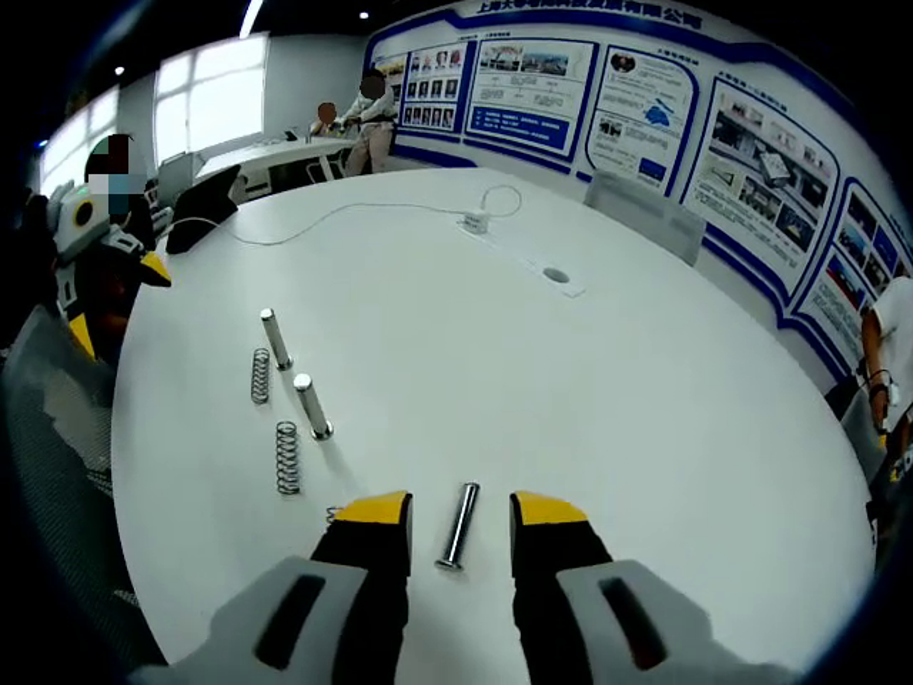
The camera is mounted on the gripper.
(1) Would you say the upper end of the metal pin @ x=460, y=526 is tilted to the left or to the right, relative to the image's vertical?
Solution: right
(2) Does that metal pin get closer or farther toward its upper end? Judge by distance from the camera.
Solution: farther
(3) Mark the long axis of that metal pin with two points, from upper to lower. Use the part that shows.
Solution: x=472, y=482 and x=447, y=569
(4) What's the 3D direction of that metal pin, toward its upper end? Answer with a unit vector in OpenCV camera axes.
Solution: x=0.26, y=-0.57, z=0.78
